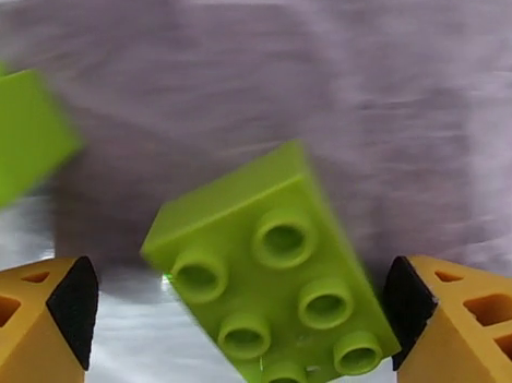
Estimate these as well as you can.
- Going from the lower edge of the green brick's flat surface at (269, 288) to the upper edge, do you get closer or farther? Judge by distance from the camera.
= Closer
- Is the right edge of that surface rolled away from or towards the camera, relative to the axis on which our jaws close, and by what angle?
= Towards the camera by 2 degrees
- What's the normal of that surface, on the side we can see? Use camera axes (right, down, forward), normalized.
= (0.01, 0.37, -0.93)
